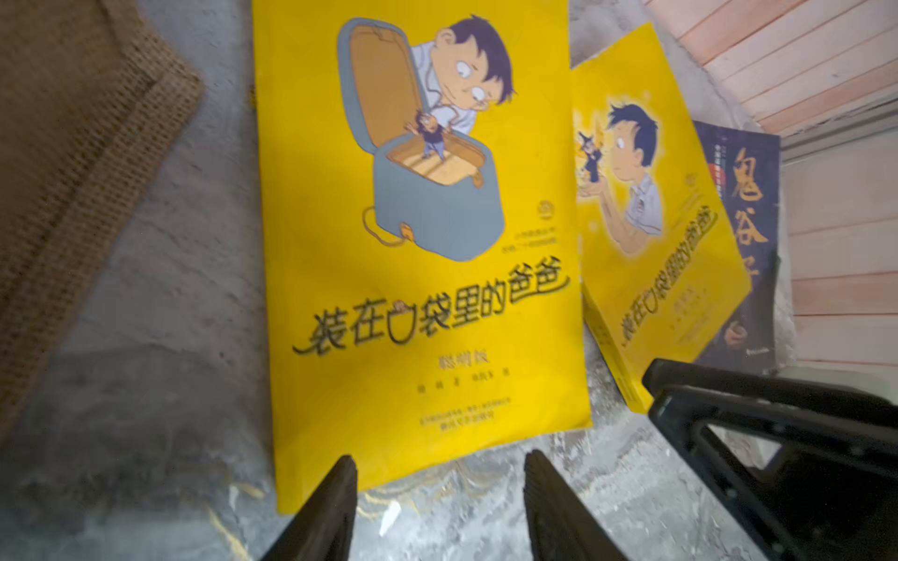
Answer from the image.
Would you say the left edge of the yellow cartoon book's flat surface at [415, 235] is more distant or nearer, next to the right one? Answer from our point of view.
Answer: nearer
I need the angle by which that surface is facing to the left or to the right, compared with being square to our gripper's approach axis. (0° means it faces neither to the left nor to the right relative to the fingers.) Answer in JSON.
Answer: {"direction": "right", "degrees": 25}
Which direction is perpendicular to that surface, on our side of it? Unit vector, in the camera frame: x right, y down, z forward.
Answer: (0.41, -0.05, -0.91)
